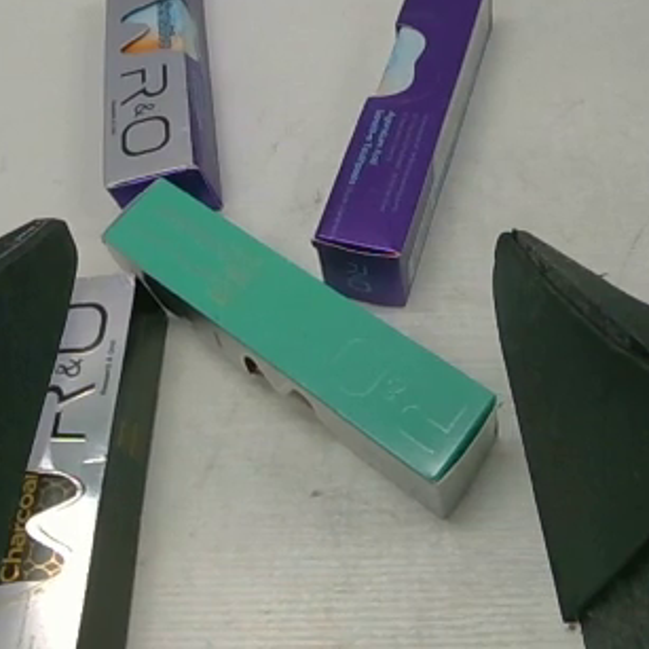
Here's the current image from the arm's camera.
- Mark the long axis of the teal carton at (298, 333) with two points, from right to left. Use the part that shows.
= (480, 468) and (126, 205)
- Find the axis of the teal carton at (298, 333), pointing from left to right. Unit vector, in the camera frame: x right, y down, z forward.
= [0.75, 0.53, -0.40]
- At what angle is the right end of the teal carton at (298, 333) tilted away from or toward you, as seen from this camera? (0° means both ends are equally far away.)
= toward me by 26°
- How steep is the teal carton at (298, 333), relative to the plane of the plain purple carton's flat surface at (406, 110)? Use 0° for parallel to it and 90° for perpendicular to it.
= 1°
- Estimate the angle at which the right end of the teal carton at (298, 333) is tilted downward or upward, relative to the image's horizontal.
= downward by 37°
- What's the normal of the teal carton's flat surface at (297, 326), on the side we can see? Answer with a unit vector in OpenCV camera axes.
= [-0.19, -0.43, -0.88]
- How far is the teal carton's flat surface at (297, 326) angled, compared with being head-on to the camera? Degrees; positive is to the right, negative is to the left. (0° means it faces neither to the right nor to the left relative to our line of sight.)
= -14
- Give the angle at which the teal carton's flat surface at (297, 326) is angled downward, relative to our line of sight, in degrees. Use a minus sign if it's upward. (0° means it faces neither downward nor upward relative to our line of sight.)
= -26
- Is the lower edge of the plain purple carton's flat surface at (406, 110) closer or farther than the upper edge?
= closer
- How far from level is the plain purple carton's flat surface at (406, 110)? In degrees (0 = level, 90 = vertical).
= 2°
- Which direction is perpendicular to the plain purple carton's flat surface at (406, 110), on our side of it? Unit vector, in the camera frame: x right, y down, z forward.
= [-0.14, -0.44, -0.89]
